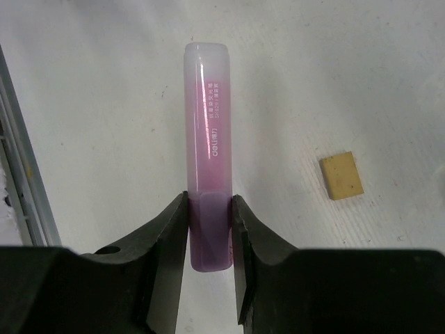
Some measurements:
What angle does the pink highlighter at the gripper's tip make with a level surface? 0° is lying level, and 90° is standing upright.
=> 4 deg
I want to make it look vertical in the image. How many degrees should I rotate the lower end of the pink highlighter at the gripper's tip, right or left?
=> turn it 2 deg left
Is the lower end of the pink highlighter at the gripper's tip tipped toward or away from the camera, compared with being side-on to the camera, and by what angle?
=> 2 deg toward
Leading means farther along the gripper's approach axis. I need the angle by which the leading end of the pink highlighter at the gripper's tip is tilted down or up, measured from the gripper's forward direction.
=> 40 deg up
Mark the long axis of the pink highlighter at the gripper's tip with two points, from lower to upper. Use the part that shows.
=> (212, 271) and (205, 42)
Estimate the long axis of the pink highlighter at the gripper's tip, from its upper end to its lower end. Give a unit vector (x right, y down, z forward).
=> (0.03, 1.00, 0.00)
